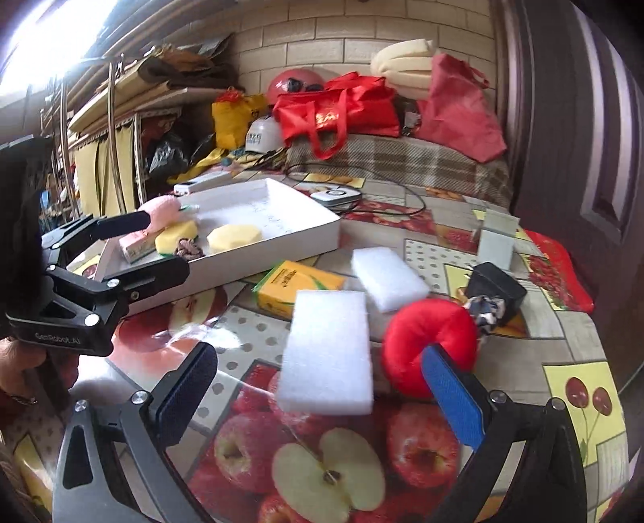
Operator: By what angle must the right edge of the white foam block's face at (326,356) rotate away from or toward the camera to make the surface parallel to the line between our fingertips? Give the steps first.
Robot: Normal (right, down, forward): x=-0.06, y=-0.82, z=-0.56
Line between the fingertips: x=1.00, y=0.00, z=0.01
Result: turn it 4 degrees away from the camera
